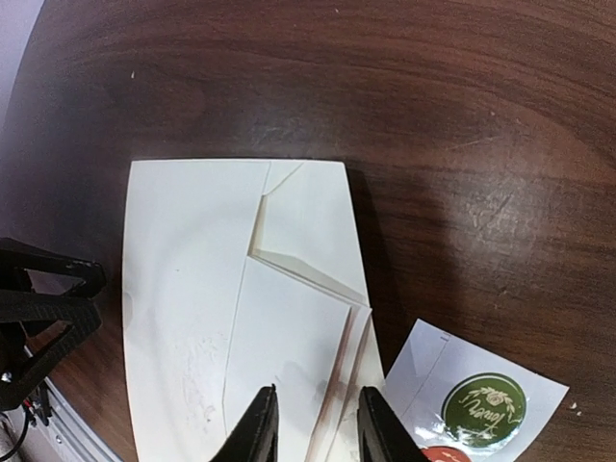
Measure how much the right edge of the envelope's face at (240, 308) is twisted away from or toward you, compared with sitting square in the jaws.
24° toward.
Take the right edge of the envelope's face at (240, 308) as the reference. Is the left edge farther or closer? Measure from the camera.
Farther.
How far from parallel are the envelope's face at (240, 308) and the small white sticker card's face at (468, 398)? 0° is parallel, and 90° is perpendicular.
2°.
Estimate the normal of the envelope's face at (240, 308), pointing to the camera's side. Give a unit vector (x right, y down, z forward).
(-0.43, -0.02, -0.90)
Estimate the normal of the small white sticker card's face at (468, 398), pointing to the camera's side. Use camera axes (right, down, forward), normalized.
(-0.40, -0.01, -0.92)
